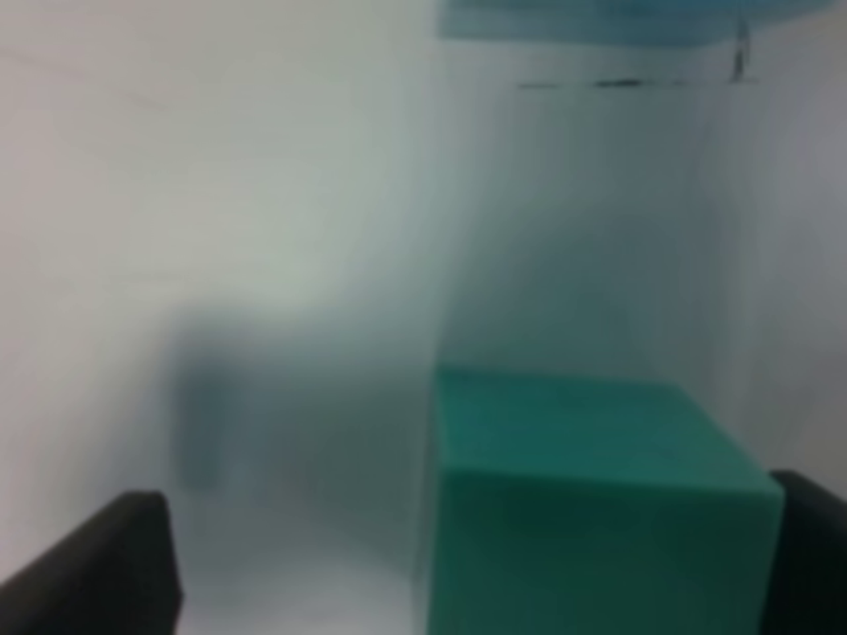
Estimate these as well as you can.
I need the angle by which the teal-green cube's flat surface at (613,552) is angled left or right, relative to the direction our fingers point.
2 deg left
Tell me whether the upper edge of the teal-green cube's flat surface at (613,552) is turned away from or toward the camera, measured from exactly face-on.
toward
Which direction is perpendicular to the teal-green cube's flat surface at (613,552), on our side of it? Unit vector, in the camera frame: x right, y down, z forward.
x=0.00, y=0.23, z=-0.97
